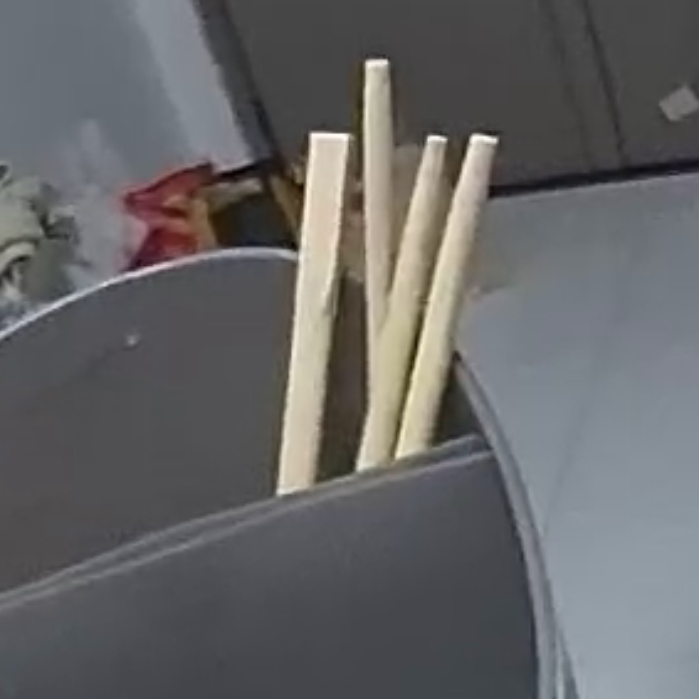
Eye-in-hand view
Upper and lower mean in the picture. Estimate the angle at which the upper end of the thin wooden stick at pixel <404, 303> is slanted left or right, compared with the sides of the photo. 13 deg right.
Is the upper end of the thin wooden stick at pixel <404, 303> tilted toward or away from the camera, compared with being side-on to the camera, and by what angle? 14 deg toward.
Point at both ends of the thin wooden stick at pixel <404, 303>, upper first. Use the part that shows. <442, 138> and <366, 469>
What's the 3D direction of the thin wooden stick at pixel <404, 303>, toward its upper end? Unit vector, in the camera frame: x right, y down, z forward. (0.20, -0.94, -0.27)
